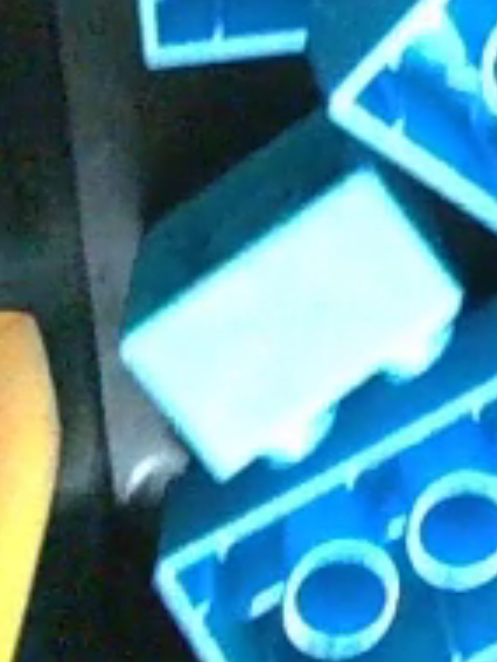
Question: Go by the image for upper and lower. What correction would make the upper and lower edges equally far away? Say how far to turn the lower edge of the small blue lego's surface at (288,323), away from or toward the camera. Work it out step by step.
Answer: Normal (right, down, forward): [-0.02, 0.39, -0.92]
Result: turn it toward the camera by 23 degrees

